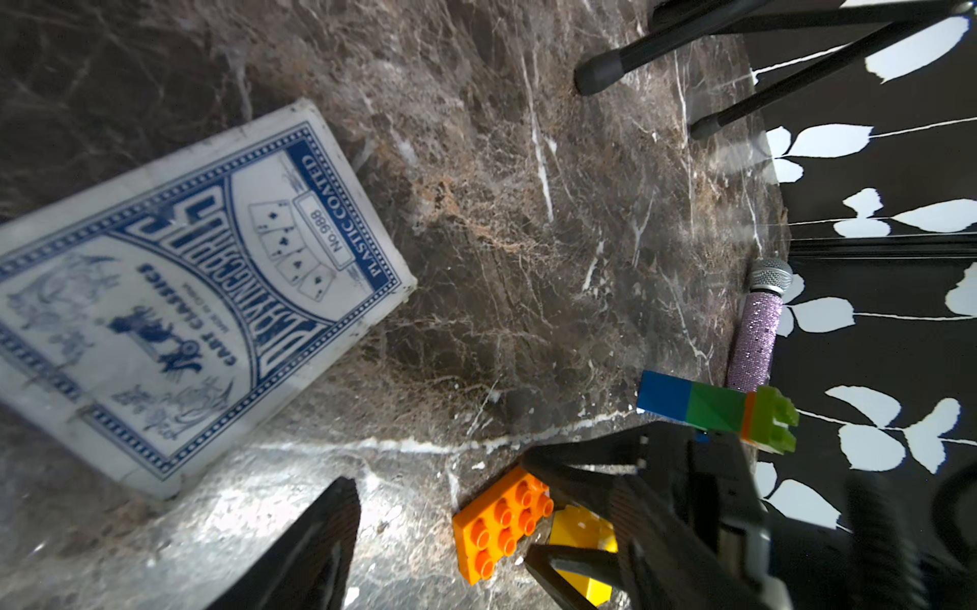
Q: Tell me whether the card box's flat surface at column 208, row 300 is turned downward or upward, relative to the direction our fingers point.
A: Up.
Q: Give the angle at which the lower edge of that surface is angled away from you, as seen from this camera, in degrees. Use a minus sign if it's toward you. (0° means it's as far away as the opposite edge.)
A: 7
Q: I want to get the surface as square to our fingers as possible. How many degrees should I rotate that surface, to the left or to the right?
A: Turn it left by 42°.
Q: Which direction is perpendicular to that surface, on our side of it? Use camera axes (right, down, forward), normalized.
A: x=0.67, y=0.13, z=-0.73
